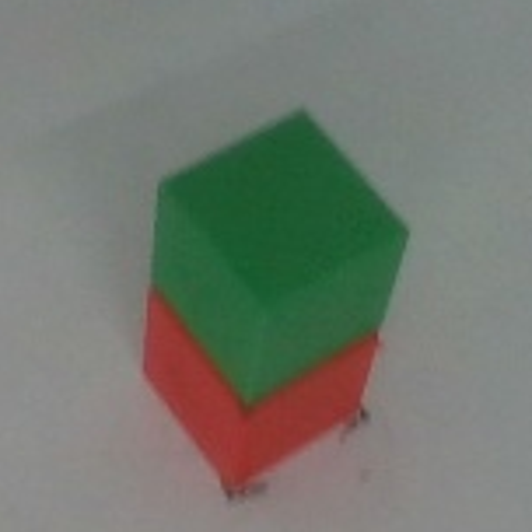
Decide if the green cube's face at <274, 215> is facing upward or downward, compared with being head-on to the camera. up
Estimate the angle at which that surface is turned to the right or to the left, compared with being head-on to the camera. 7° right
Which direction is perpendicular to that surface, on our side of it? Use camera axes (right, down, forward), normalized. x=0.11, y=-0.47, z=-0.87
